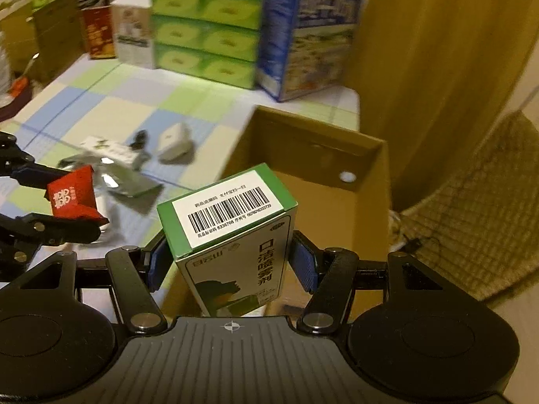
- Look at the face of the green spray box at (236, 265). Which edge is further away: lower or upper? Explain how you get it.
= Normal (right, down, forward): [0.48, 0.66, -0.58]
Result: lower
